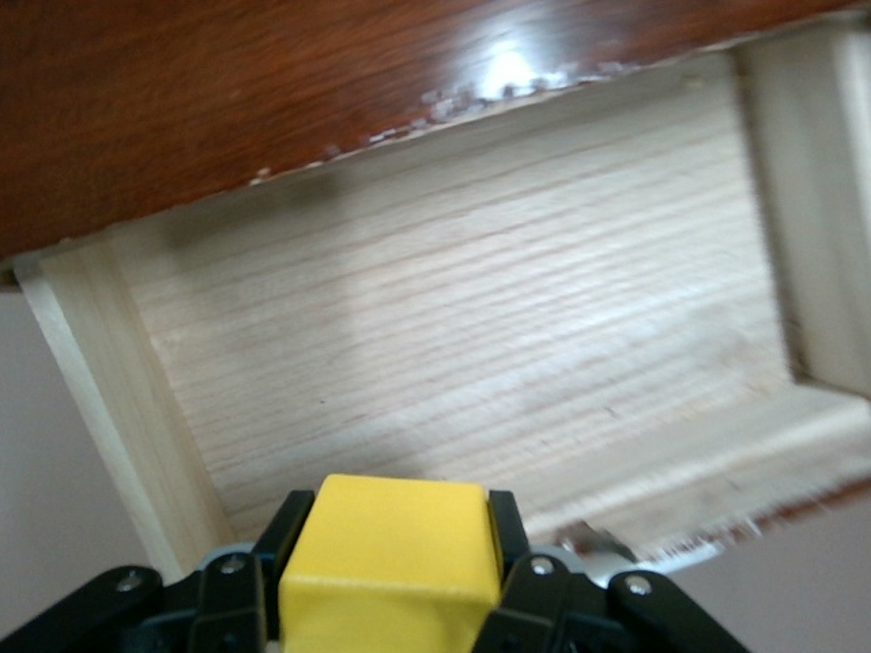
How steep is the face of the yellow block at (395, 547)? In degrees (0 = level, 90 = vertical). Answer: 85°.
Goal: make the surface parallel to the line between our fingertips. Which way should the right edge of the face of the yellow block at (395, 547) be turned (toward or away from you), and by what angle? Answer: Turn it 2° toward me.
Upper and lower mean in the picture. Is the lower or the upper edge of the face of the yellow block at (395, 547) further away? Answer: The upper edge.
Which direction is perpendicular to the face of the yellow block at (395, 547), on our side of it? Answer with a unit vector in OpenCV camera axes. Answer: x=0.02, y=-0.98, z=-0.21
